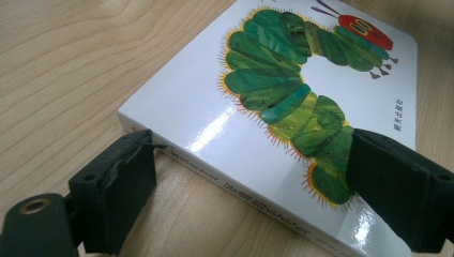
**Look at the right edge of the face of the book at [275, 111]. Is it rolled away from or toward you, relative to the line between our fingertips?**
Away.

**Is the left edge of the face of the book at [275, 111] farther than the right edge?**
No.

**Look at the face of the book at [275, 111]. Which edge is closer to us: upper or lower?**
Lower.

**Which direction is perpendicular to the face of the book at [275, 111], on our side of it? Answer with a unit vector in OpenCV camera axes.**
x=0.20, y=-0.49, z=-0.85

